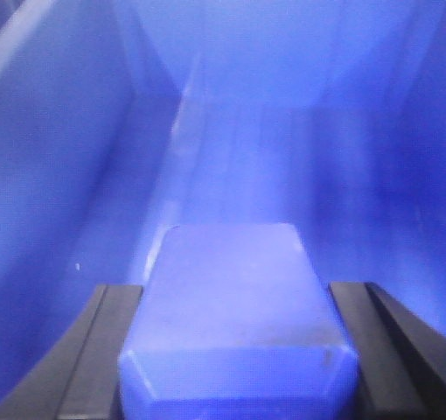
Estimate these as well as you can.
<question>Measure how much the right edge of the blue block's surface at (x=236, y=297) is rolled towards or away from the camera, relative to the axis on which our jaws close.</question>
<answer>2° towards the camera</answer>
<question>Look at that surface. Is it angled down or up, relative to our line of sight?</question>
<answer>up</answer>
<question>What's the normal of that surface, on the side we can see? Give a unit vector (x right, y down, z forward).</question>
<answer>(-0.02, -0.91, -0.41)</answer>
